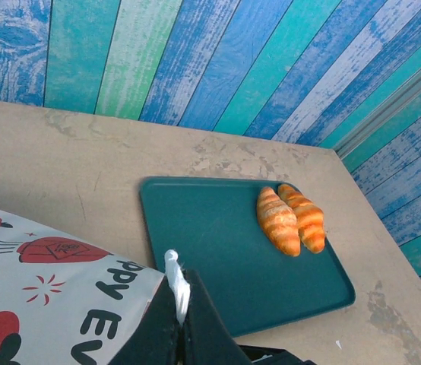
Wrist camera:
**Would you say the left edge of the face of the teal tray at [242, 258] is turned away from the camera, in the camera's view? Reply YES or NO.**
NO

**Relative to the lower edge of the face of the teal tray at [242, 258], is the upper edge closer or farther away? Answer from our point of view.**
farther away

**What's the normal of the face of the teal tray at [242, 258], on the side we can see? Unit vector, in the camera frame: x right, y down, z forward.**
[0.46, -0.59, -0.67]

